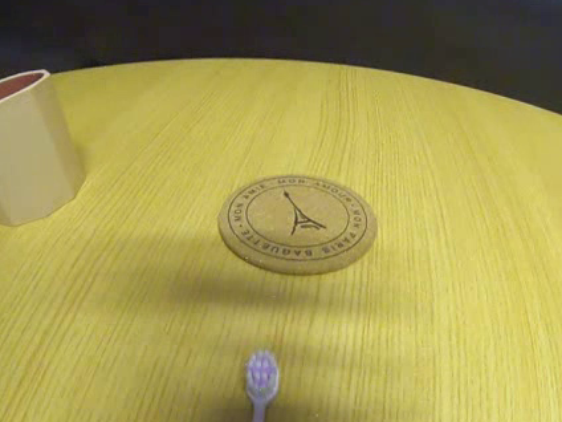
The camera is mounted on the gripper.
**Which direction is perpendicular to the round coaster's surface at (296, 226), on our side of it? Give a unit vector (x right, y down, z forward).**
(0.02, -0.76, -0.65)

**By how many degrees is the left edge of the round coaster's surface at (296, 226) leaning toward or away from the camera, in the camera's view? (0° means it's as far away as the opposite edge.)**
4 degrees toward

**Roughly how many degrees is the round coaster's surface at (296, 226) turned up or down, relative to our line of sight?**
47 degrees up

